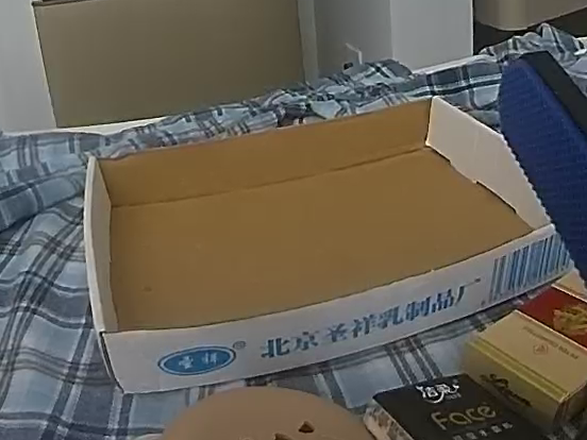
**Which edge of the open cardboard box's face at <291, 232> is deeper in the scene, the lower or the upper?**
upper

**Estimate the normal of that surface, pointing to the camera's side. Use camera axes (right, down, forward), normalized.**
[-0.06, -0.83, -0.56]

